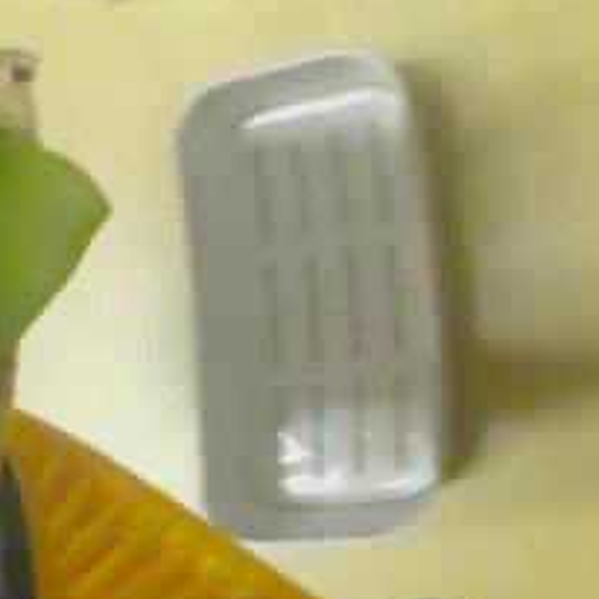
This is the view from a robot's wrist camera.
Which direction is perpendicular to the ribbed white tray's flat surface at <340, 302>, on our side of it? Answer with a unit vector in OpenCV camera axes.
x=-0.23, y=0.06, z=-0.97
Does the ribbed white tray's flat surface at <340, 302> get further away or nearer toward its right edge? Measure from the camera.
nearer
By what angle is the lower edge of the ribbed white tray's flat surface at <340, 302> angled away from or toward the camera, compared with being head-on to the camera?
4 degrees away
